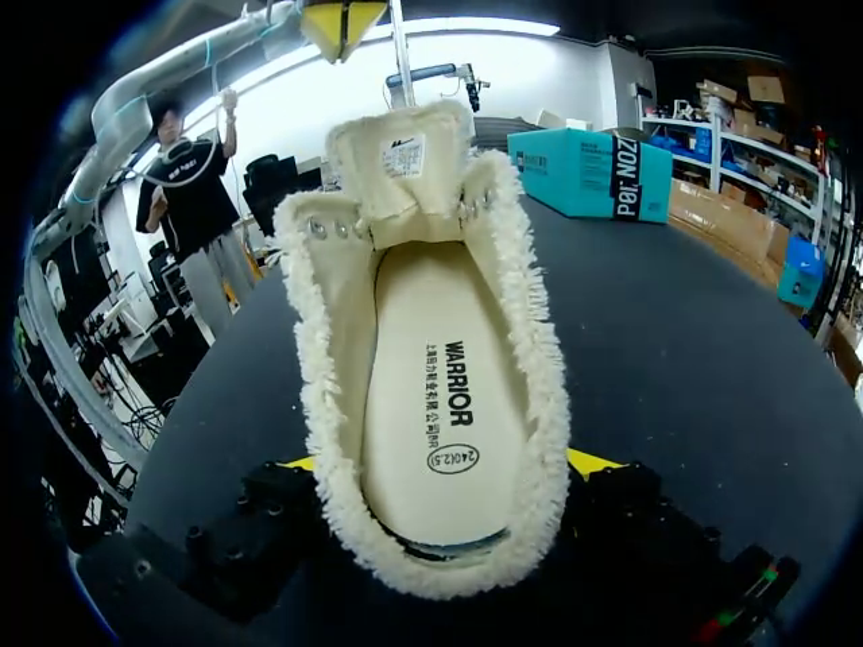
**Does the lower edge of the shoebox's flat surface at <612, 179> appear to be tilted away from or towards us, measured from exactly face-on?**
away from us

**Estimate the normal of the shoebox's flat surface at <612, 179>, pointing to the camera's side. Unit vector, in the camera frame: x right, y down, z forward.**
(0.02, 0.59, -0.80)

